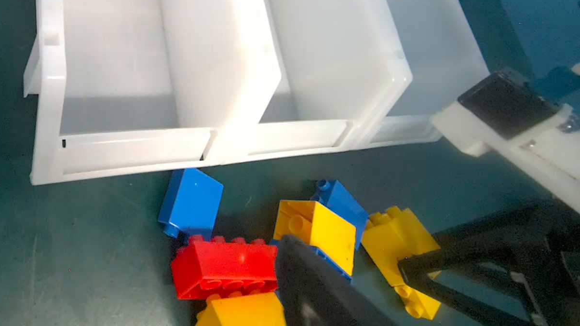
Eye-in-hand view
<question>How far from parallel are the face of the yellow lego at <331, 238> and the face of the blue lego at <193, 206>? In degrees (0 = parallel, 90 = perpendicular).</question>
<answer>6°.</answer>
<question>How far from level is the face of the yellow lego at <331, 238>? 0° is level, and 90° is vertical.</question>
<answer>4°.</answer>
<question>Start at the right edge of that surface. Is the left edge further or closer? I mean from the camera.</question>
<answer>Closer.</answer>
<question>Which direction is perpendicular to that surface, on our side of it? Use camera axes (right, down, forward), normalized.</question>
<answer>x=0.73, y=-0.15, z=-0.66</answer>
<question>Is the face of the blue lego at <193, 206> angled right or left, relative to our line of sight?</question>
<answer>Right.</answer>
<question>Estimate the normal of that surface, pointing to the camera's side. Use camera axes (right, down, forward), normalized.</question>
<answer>x=0.74, y=-0.05, z=-0.67</answer>
